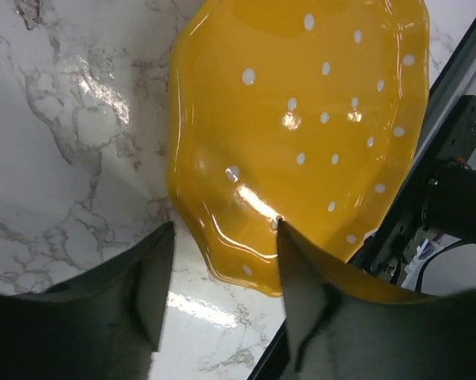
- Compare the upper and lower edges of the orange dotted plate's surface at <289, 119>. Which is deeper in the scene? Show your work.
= Normal (right, down, forward): (0.57, 0.29, -0.77)
Result: The lower edge.
